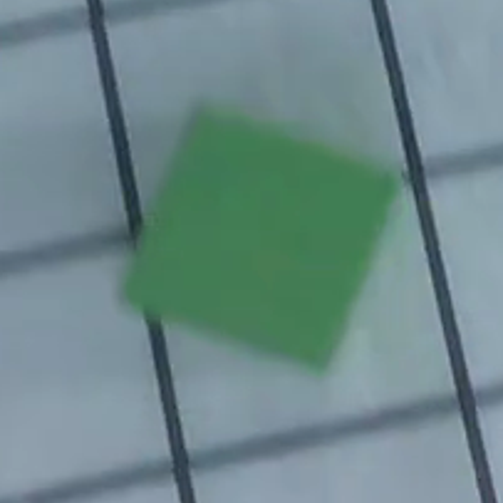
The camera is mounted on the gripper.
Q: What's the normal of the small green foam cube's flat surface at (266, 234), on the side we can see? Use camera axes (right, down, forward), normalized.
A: [-0.06, 0.02, -1.00]
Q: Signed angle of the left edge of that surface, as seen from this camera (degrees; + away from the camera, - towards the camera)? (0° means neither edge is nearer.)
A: 3
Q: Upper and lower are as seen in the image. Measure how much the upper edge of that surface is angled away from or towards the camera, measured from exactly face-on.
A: 0°
